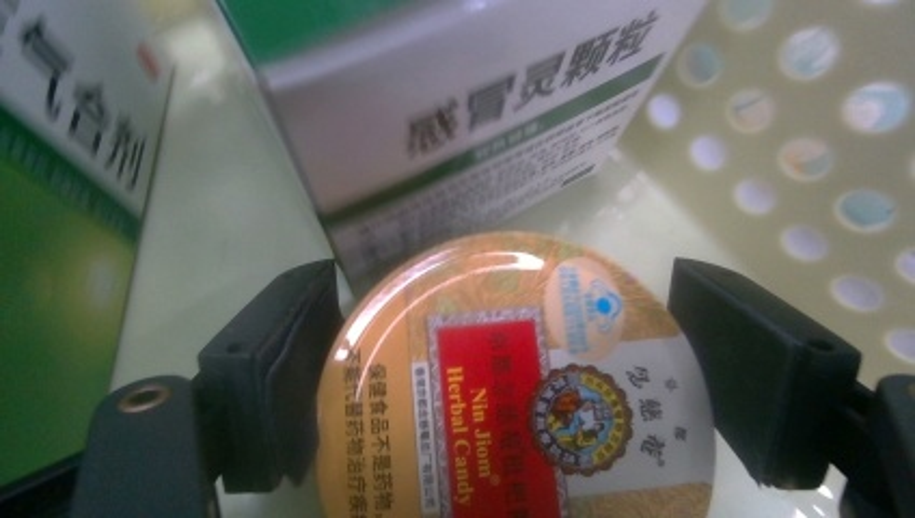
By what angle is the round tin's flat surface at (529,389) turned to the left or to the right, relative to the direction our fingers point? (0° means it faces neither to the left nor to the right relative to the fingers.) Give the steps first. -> Normal (right, down, forward): (0.03, -0.24, -0.97)
Fingers: (0.00, -0.32, 0.95)
Result: 2 degrees right
